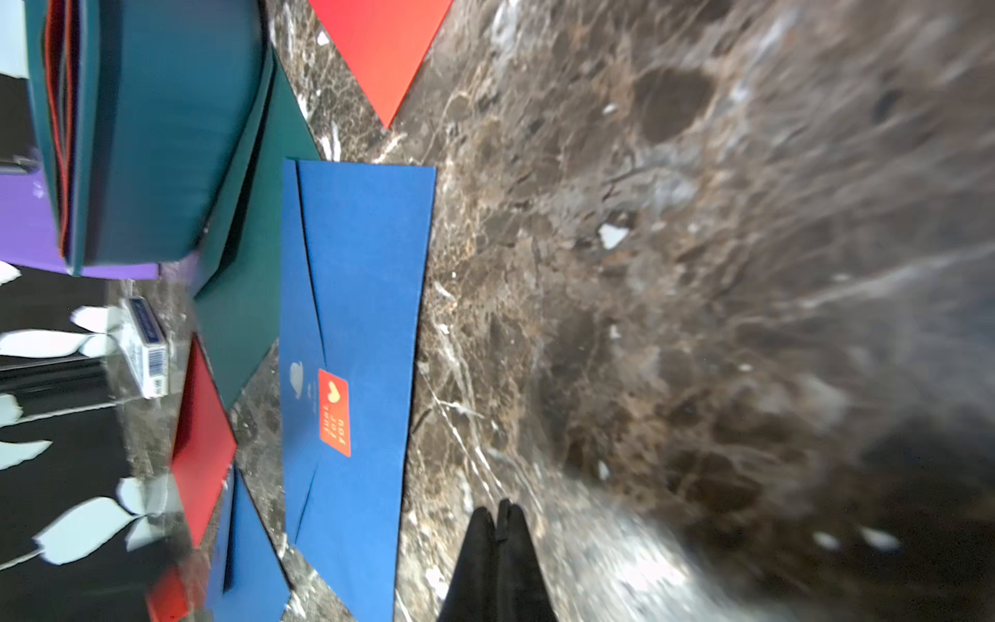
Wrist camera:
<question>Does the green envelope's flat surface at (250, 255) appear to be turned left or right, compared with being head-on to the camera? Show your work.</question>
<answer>Normal (right, down, forward): (-0.56, 0.09, -0.82)
Result: Left</answer>
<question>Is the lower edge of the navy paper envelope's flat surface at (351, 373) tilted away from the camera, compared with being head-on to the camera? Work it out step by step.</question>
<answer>Normal (right, down, forward): (-0.56, 0.09, -0.82)
Result: Yes</answer>
